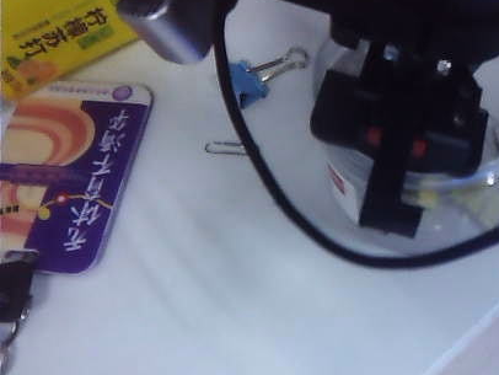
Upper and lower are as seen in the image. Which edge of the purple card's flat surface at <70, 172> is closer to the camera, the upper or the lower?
Lower.

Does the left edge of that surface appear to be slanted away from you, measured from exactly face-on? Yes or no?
Yes.

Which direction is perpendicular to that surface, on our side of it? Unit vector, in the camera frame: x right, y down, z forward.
[-0.19, -0.52, -0.83]

